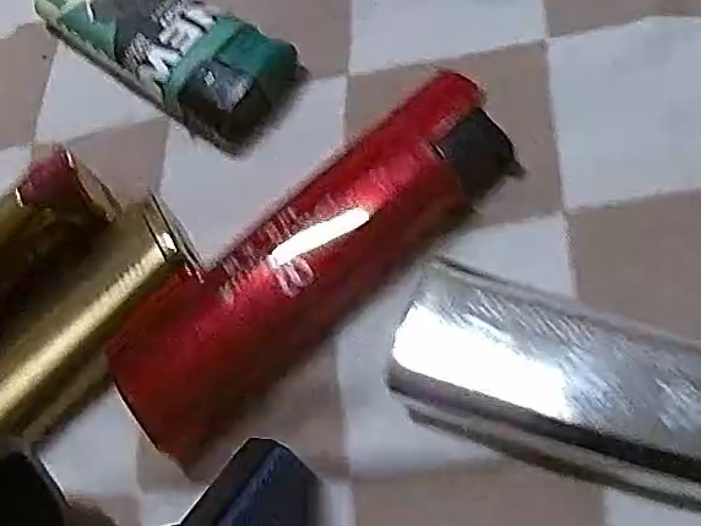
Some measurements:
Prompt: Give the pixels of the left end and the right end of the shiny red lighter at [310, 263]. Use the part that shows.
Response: [133, 423] and [496, 111]

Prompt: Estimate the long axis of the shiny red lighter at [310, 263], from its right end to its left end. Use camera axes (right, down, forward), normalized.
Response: x=-0.77, y=0.64, z=-0.02

